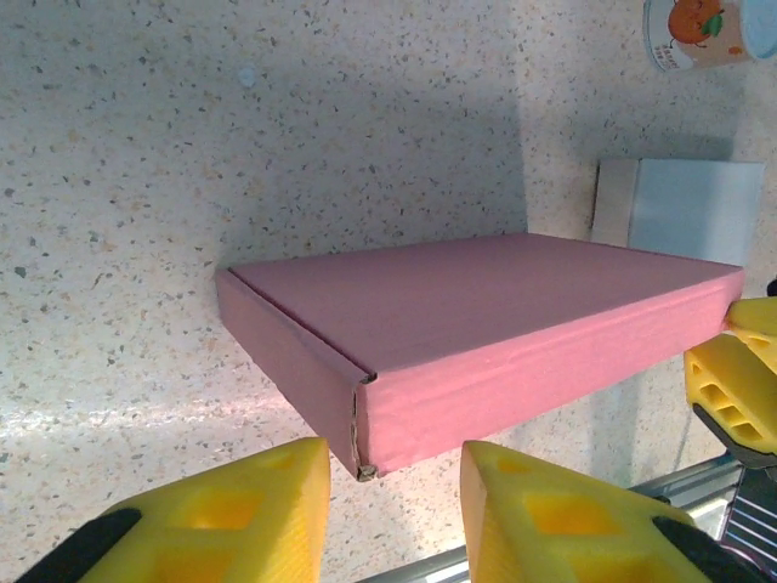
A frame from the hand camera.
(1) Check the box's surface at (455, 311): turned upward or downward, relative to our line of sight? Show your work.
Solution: Normal (right, down, forward): [0.00, -0.96, -0.28]
Result: up
